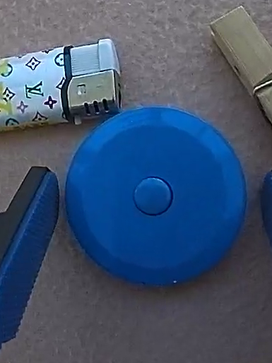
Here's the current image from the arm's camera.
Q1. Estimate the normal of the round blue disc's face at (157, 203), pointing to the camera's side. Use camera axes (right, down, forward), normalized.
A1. (-0.12, 0.03, -0.99)

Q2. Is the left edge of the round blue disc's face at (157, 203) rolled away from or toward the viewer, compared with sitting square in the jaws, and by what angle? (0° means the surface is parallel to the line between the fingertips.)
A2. away from the viewer by 4 degrees

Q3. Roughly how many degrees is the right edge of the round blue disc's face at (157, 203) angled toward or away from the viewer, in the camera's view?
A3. toward the viewer by 4 degrees

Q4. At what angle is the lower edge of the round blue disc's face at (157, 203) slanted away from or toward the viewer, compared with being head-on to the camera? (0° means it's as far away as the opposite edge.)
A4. away from the viewer by 4 degrees

